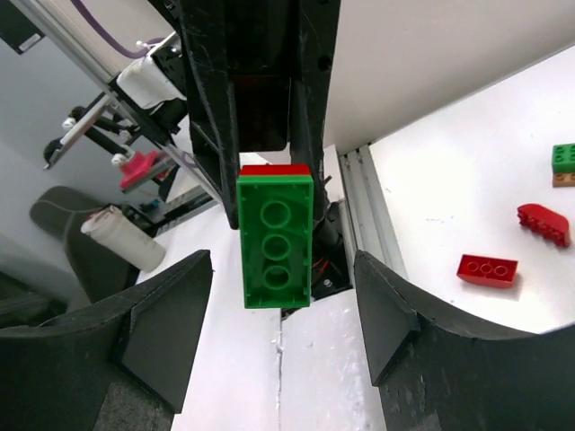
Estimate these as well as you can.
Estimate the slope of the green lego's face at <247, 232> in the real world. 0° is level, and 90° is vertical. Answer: 76°
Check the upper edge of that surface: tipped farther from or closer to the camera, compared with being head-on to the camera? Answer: closer
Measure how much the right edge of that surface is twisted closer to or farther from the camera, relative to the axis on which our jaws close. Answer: farther by 4°
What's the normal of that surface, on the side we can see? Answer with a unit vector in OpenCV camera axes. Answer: [0.03, 0.42, -0.91]
